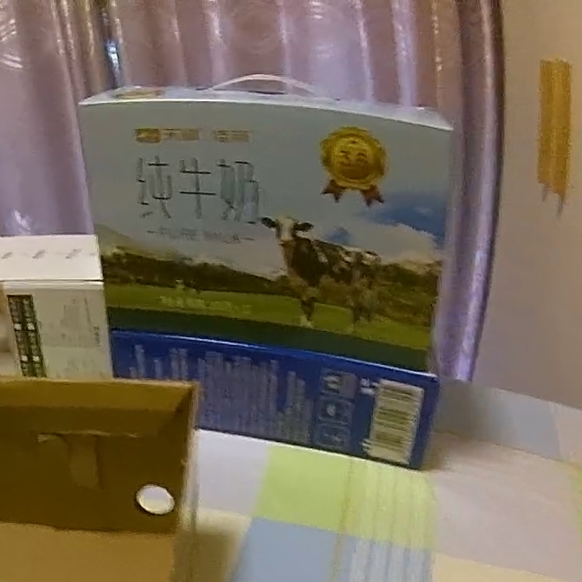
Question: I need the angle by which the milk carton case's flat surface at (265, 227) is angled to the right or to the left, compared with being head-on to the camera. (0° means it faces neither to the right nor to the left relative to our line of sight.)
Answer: 7° left.

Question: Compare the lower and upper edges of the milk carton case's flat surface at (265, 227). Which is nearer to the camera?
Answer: Upper.

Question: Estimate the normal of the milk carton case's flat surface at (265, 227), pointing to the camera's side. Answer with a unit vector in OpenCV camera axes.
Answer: x=-0.09, y=0.35, z=-0.93

